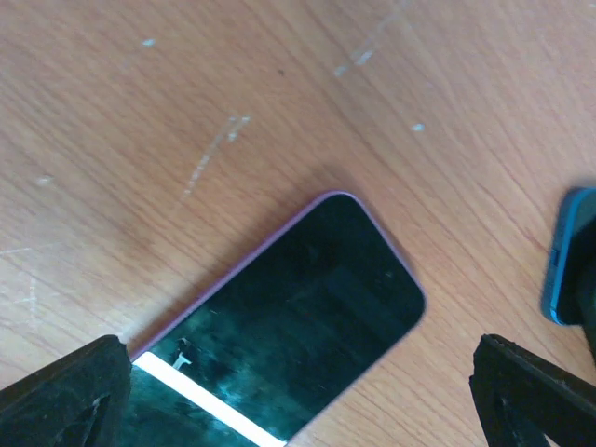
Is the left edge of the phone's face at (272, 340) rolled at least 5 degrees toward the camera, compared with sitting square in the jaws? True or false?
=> true
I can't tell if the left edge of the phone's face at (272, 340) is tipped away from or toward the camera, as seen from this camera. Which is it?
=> toward the camera
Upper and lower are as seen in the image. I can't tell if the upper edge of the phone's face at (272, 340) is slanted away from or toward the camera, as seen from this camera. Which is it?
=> toward the camera
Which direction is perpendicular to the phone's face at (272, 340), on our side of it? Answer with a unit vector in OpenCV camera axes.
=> (0.26, 0.19, -0.95)
